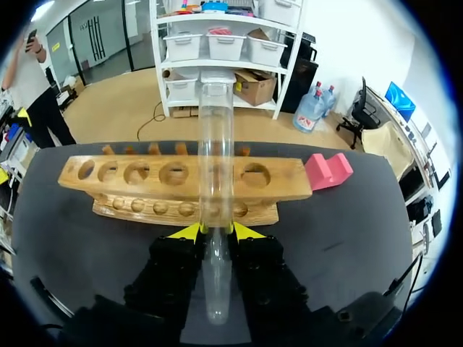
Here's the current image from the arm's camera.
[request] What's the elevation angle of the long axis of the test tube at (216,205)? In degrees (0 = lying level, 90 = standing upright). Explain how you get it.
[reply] Ends: lower (216,324); upper (218,82)
Axis, upper to lower (right, down, forward): (-0.01, 1.00, -0.05)
Up: (0.13, -0.53, -0.84)
Result: 29 degrees.
